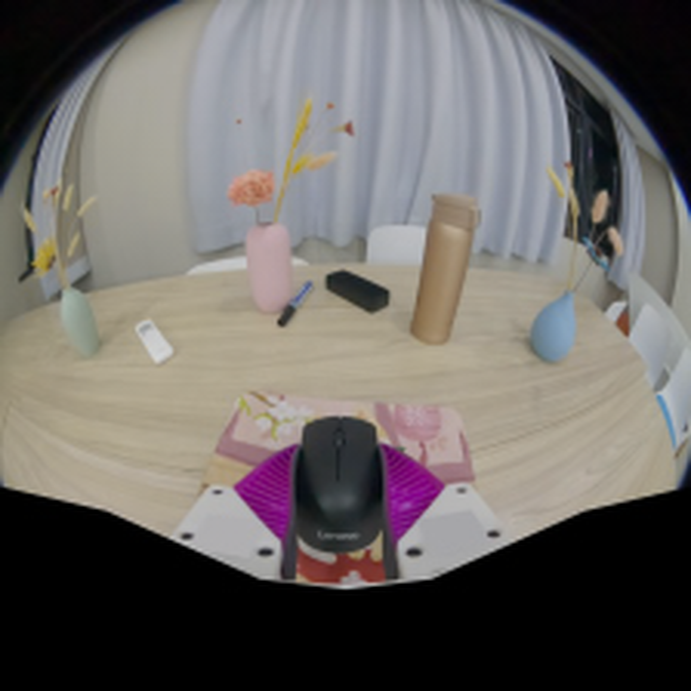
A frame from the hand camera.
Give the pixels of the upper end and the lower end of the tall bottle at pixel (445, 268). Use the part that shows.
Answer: (457, 194) and (427, 342)
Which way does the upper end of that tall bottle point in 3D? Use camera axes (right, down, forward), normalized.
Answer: (0.03, -0.78, -0.63)
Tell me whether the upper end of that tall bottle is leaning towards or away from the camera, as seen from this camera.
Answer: towards
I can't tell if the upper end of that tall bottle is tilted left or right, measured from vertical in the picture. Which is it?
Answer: right
